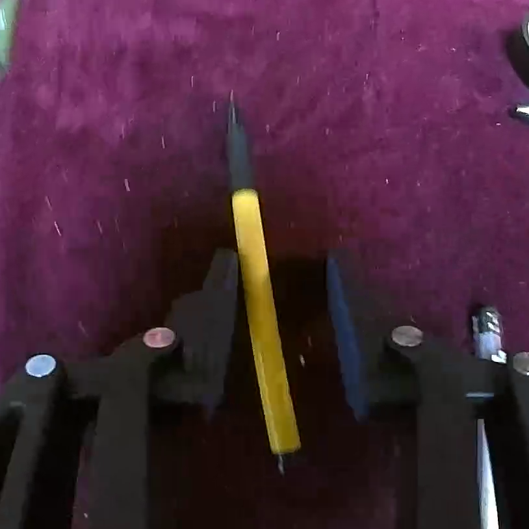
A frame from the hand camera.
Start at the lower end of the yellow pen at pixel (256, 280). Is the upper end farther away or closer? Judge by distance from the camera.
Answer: farther away
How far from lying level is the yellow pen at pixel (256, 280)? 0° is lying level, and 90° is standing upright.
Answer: 2 deg
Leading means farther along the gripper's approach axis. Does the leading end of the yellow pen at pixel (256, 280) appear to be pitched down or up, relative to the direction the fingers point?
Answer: up
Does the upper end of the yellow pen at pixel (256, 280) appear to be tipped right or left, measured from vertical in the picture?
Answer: left
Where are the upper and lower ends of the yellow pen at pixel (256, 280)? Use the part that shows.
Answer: (231, 101) and (287, 456)
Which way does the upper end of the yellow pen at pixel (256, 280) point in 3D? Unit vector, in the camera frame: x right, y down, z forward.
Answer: [-0.15, -0.94, 0.31]
